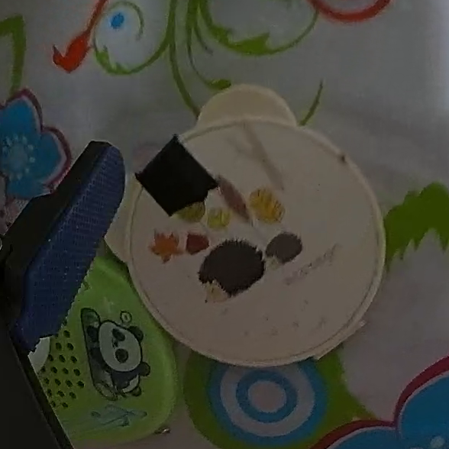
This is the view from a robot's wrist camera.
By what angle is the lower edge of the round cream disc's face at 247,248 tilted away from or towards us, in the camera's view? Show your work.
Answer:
Normal (right, down, forward): (-0.23, 0.11, -0.97)
Result: 10° away
